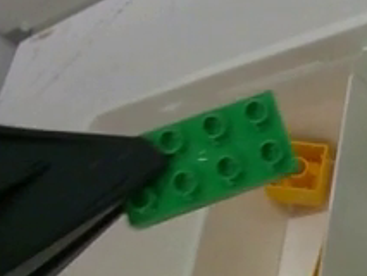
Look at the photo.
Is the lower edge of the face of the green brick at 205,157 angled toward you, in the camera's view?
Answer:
yes
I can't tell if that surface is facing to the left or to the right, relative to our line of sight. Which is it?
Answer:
left
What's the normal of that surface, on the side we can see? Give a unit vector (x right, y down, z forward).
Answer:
(-0.22, -0.33, -0.92)
